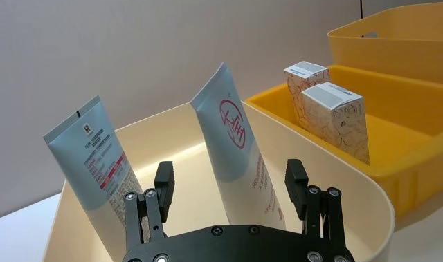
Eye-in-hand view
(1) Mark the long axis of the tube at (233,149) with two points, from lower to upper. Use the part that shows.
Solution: (263,236) and (206,69)
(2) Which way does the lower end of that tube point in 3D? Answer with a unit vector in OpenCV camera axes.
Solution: x=0.31, y=0.89, z=0.33
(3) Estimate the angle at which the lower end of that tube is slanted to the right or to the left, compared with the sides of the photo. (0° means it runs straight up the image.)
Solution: 19 degrees to the right
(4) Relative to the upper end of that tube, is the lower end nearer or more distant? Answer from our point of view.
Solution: More distant
